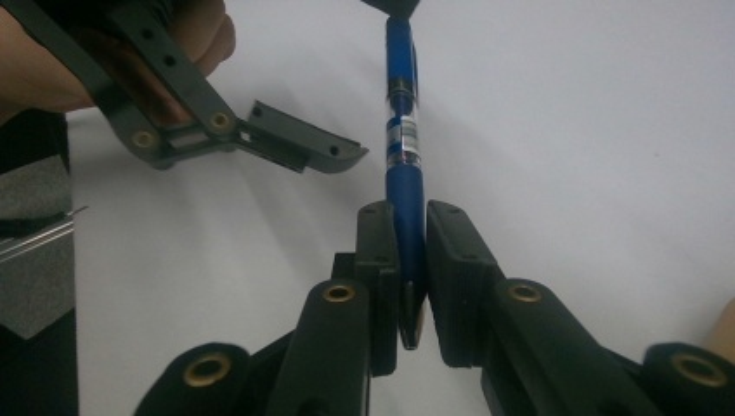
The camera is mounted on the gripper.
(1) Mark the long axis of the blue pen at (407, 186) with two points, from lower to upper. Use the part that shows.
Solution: (416, 349) and (397, 17)
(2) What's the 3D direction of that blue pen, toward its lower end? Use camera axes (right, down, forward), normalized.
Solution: [0.00, 0.87, -0.49]
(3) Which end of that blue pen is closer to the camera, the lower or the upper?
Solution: the lower end
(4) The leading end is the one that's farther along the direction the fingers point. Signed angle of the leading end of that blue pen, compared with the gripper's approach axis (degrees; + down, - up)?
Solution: -43
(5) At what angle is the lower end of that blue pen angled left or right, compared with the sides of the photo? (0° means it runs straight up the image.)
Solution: 3 degrees right
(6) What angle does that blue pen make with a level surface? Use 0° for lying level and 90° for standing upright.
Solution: 6 degrees
